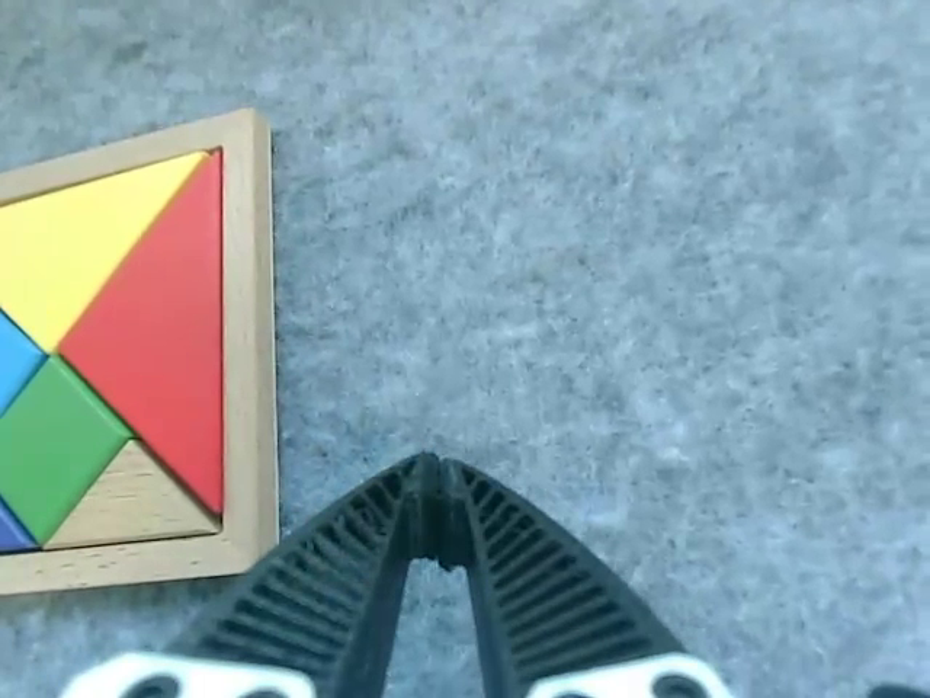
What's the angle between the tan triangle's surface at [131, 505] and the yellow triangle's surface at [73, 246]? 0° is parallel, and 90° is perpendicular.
4 deg
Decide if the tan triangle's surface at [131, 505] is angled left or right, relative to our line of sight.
Left
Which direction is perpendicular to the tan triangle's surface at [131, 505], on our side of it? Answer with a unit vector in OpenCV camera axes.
x=-0.25, y=-0.19, z=-0.95
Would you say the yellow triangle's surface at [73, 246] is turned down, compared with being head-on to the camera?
No
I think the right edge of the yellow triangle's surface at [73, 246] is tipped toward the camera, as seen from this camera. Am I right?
Yes
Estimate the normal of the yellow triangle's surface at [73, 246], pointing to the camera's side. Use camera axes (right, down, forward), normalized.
x=-0.26, y=-0.25, z=-0.93
